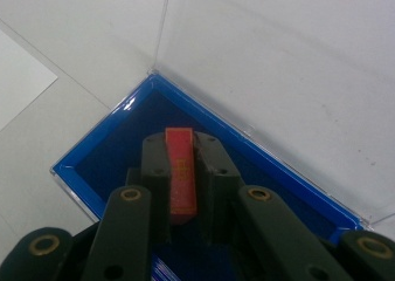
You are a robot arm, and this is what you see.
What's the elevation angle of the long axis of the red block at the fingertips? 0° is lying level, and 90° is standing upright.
6°

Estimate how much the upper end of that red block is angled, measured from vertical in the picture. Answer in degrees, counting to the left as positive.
2

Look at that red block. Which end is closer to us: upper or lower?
The lower end

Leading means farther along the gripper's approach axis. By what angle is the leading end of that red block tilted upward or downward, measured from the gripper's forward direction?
45° upward

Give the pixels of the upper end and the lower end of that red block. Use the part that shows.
(180, 127) and (184, 224)

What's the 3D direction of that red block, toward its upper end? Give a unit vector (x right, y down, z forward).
x=-0.06, y=-0.89, z=0.45

